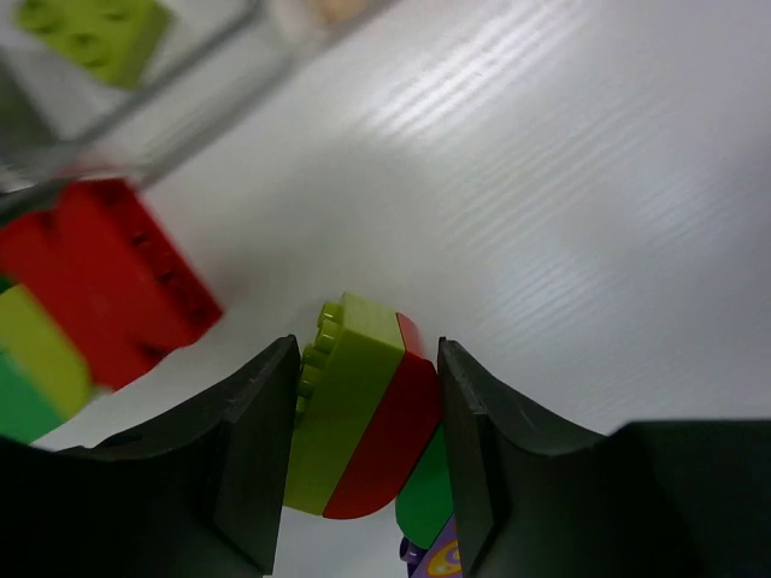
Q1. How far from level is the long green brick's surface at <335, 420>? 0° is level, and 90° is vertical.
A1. 4 degrees

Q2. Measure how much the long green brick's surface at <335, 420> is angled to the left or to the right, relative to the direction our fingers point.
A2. 6 degrees to the right

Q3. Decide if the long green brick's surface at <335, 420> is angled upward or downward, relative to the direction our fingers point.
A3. upward

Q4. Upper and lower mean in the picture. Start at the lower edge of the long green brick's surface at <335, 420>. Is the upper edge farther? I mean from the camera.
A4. no

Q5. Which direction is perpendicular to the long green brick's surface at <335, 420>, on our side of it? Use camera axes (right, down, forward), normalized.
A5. x=0.08, y=0.29, z=-0.95

